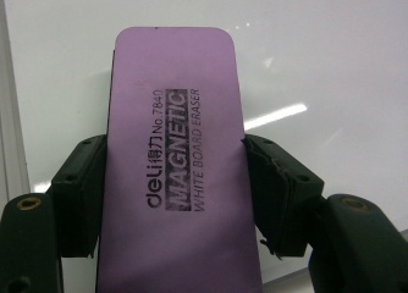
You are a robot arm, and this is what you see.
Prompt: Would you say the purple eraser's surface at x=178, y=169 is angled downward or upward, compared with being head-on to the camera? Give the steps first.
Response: Normal (right, down, forward): [0.19, -0.32, -0.93]
Result: Up.

